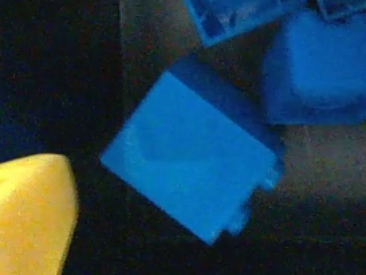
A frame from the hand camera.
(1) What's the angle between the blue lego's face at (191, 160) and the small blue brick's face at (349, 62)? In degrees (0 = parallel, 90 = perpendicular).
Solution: 35 degrees.
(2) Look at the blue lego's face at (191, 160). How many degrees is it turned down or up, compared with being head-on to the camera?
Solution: 22 degrees down.
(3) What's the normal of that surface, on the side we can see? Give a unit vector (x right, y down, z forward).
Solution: x=-0.22, y=0.33, z=-0.92
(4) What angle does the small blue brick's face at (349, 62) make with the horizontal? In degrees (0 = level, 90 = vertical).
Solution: 34 degrees.
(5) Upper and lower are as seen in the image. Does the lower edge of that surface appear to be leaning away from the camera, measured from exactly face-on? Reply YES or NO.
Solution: NO
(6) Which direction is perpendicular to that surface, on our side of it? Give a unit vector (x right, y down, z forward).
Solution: x=-0.08, y=-0.26, z=-0.96
